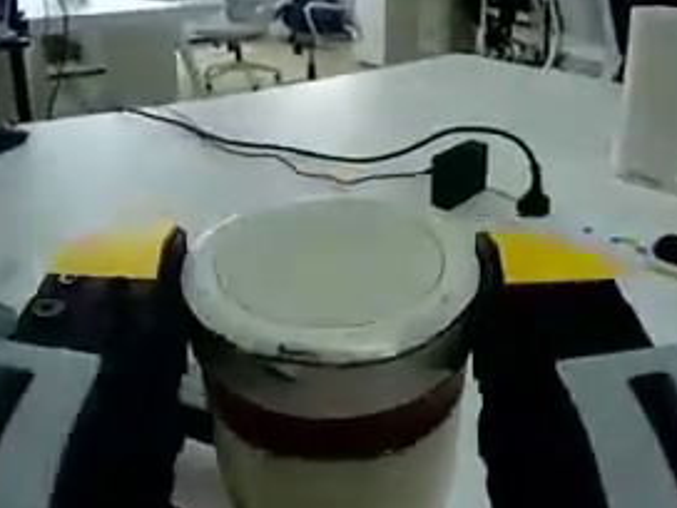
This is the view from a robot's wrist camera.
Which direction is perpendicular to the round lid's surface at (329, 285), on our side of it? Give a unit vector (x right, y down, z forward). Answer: [-0.01, -0.74, -0.67]
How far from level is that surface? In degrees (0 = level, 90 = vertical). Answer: 8°
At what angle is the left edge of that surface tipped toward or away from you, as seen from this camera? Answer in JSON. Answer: {"direction": "away", "degrees": 2}
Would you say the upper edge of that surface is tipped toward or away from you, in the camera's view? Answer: away
